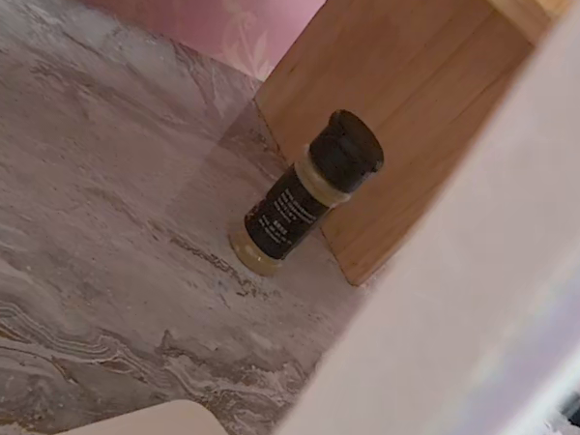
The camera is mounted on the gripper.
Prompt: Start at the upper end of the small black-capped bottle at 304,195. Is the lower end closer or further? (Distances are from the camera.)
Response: further

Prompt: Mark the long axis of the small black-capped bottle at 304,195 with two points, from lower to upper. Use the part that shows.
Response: 241,261 and 368,128

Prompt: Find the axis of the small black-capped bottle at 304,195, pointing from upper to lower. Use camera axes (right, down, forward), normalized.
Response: (-0.65, 0.63, 0.43)

